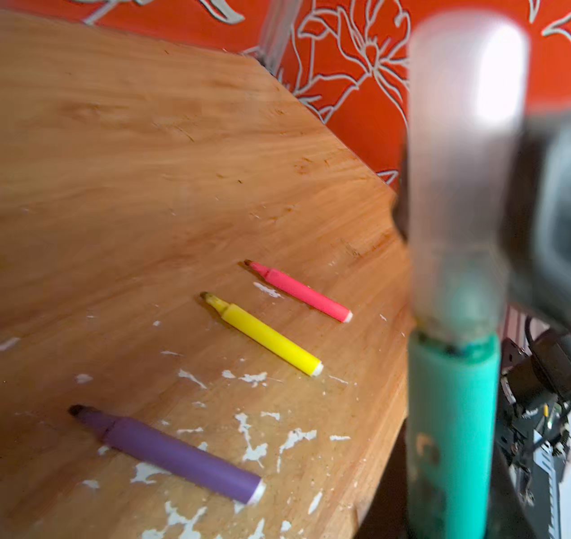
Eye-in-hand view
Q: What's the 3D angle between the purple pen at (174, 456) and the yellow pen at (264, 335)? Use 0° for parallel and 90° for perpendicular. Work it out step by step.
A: Ends: left (68, 409); right (262, 496)
Axis, right to left (right, down, forward): x=-0.82, y=-0.55, z=0.15
Other ends: right (320, 372); left (201, 294)
Other axis, left to right: x=0.79, y=0.59, z=-0.18
Result: 3°
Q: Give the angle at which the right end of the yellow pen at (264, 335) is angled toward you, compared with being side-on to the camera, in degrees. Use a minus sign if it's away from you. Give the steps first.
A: Ends: right (320, 372); left (201, 294)
Axis, left to right (right, down, forward): x=0.79, y=0.59, z=-0.18
Result: 7
